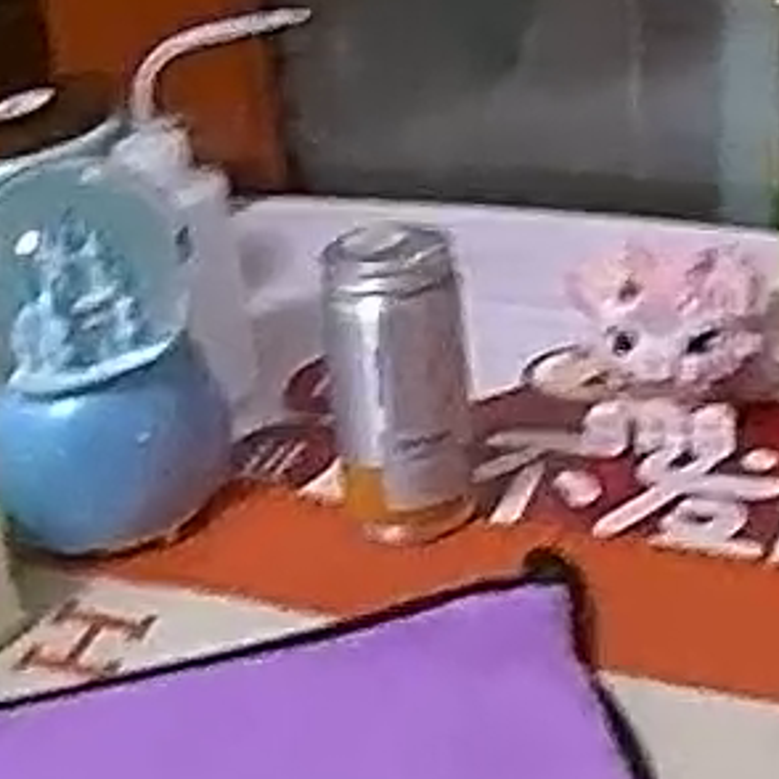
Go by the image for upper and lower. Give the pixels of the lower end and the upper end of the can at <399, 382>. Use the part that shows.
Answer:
<413, 541> and <388, 223>
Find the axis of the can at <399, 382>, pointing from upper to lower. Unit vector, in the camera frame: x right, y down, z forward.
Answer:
(0.09, 0.93, 0.34)
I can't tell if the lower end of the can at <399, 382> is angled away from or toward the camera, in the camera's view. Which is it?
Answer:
away
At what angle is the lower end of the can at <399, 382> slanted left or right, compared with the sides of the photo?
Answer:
5 degrees right
